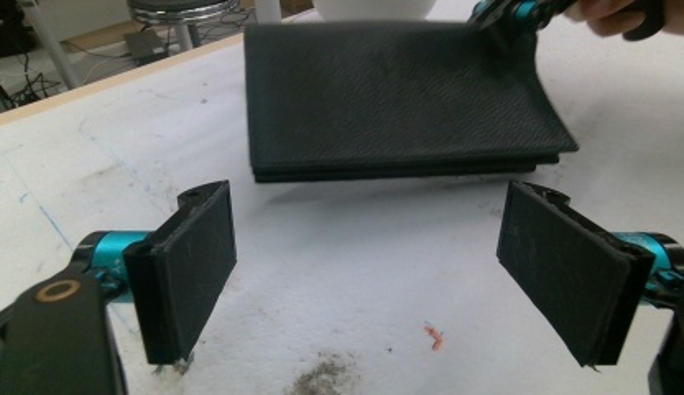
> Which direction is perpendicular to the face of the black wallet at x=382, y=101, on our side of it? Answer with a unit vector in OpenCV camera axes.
[0.07, -0.47, -0.88]
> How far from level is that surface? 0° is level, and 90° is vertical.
19 degrees
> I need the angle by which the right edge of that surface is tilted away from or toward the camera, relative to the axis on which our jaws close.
3 degrees away
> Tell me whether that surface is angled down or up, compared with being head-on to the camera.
up
